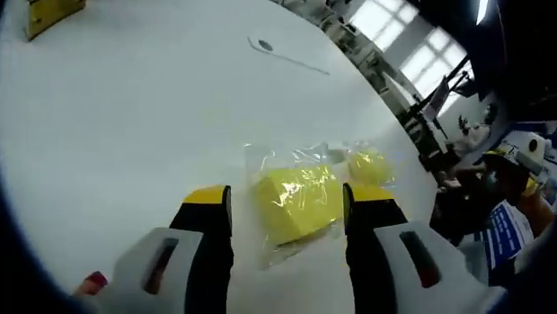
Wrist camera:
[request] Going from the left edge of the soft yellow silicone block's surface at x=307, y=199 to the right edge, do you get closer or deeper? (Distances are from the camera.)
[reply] deeper
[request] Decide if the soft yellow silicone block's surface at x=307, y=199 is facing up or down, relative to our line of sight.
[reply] up
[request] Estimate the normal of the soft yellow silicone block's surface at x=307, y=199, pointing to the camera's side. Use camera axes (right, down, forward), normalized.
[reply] [0.53, -0.49, -0.69]
